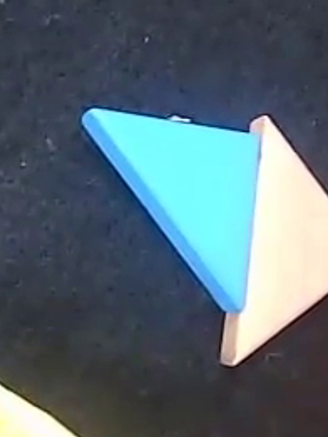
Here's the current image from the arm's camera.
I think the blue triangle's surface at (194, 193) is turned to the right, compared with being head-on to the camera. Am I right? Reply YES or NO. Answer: YES
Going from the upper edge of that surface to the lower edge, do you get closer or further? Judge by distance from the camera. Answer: closer
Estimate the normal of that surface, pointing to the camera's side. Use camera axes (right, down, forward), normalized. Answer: (0.25, -0.12, -0.96)
